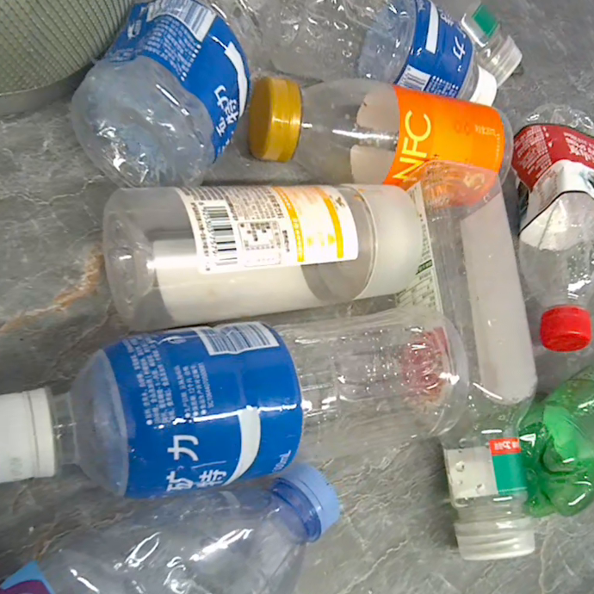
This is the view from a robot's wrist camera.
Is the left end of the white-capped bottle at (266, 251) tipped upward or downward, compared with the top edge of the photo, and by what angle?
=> downward by 5 deg
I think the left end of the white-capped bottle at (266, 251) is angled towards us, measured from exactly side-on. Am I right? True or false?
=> true
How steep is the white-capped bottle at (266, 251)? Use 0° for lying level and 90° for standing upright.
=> 1 deg
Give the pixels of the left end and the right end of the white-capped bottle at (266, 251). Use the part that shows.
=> (105, 264) and (420, 238)
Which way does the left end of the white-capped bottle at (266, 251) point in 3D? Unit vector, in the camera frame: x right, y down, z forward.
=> x=-0.87, y=0.11, z=-0.49
